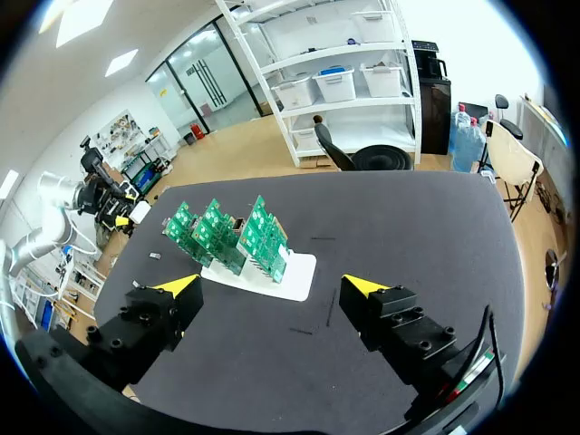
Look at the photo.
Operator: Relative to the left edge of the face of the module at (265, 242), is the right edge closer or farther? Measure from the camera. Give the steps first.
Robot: Normal (right, down, forward): x=0.91, y=-0.01, z=-0.41
Result: Farther.
